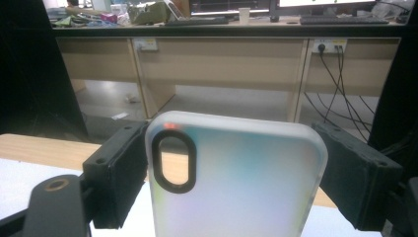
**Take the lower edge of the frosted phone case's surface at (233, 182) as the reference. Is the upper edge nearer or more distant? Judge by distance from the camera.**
Nearer

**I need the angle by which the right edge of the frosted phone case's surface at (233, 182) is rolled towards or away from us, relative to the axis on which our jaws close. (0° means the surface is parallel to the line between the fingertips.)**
Towards us by 6°

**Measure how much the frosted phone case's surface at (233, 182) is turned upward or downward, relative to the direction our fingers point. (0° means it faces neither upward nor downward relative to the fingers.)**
Downward by 4°

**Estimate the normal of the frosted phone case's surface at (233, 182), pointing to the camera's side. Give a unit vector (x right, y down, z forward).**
(-0.09, 0.37, -0.92)

